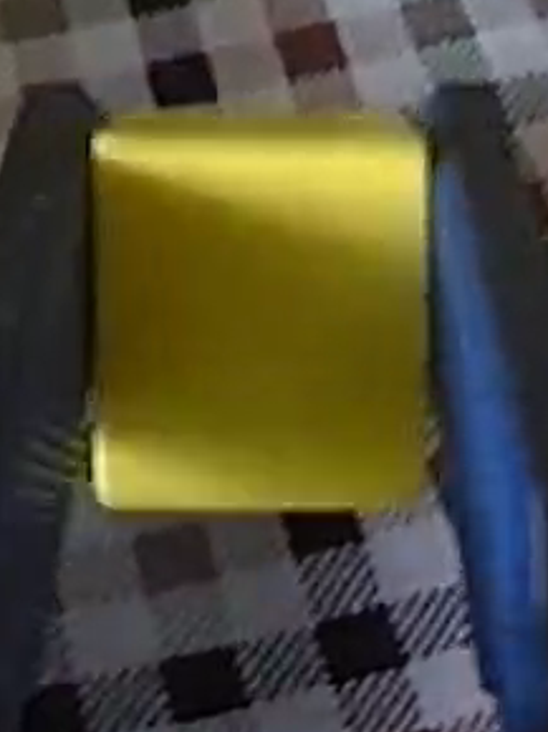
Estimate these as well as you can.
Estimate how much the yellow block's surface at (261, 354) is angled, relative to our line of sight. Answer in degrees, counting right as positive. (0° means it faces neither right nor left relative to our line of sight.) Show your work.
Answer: Normal (right, down, forward): (0.00, 0.44, -0.90)
Result: 0
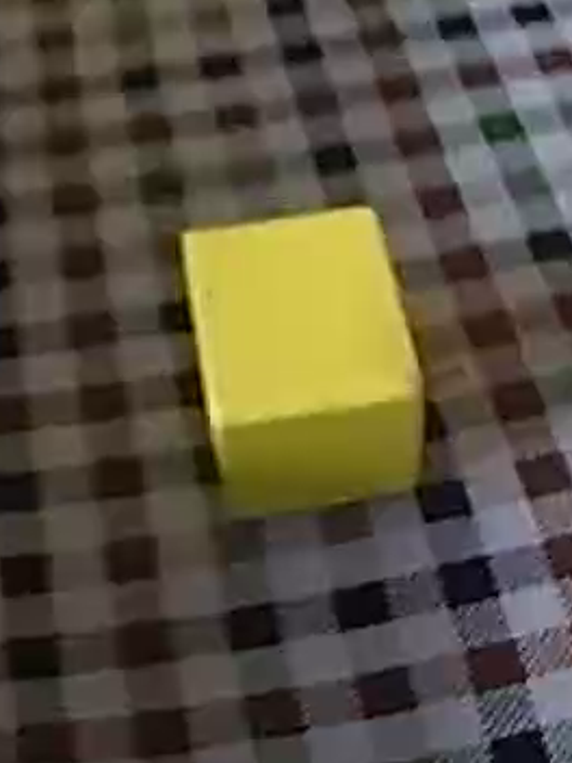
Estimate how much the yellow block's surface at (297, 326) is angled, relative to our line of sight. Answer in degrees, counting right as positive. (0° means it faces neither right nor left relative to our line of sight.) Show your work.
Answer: Normal (right, down, forward): (-0.05, -0.45, -0.89)
Result: -3
